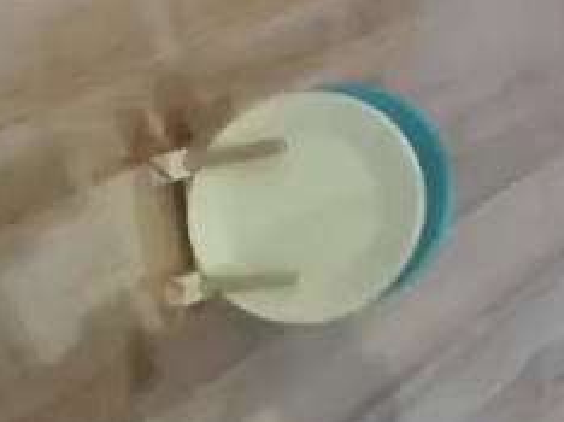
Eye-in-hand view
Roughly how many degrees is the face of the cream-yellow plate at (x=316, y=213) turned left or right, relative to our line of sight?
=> 23 deg left.
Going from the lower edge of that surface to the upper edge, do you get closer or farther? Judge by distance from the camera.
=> Closer.
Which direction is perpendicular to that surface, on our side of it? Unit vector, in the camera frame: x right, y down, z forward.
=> (-0.41, 0.13, -0.90)
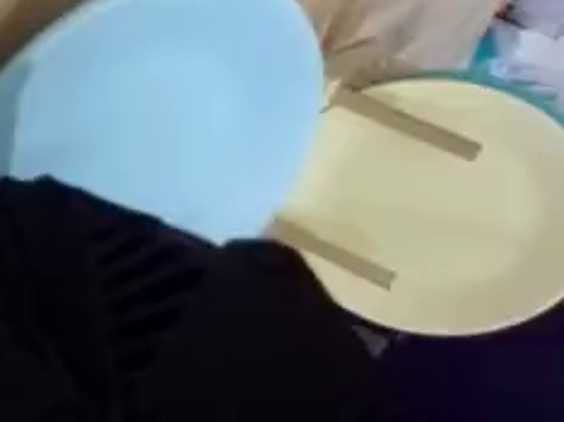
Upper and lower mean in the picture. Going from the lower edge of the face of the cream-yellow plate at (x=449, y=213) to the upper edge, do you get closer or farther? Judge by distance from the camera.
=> Closer.
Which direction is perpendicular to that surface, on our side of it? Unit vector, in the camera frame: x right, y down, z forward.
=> (-0.14, 0.30, -0.94)
